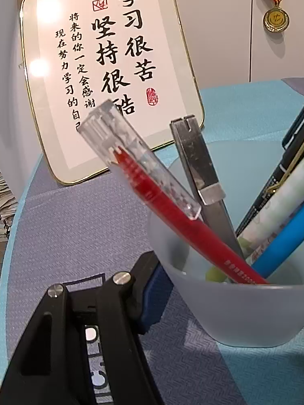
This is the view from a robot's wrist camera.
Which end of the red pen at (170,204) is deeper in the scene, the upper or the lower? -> lower
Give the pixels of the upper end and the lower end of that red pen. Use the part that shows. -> (94,108) and (259,289)
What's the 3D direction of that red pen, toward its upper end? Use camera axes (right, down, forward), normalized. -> x=-0.63, y=-0.66, z=-0.41
